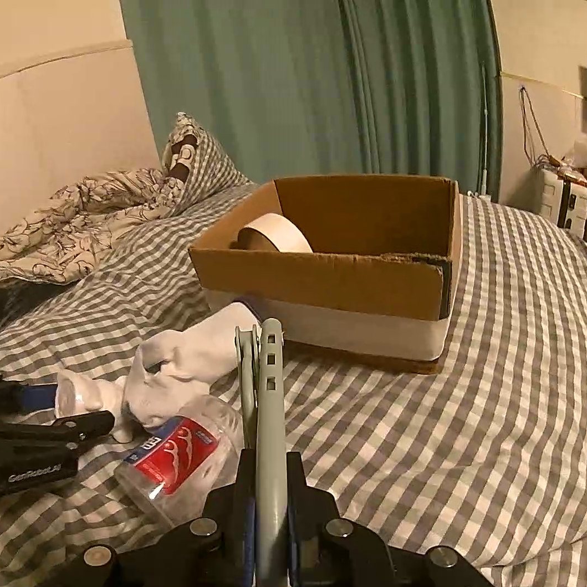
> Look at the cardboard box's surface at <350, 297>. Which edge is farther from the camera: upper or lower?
The lower edge
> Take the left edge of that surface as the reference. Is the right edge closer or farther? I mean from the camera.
Closer
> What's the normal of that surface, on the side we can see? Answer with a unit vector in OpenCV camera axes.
(-0.37, 0.57, -0.73)
